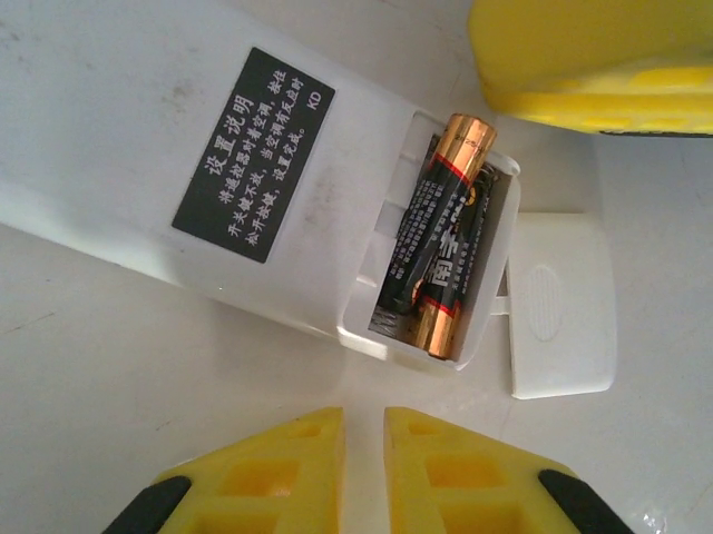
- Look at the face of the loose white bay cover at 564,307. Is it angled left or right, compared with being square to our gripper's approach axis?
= Right.
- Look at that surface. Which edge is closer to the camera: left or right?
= The left edge.
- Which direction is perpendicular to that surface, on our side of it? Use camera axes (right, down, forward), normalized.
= x=0.23, y=-0.08, z=-0.97
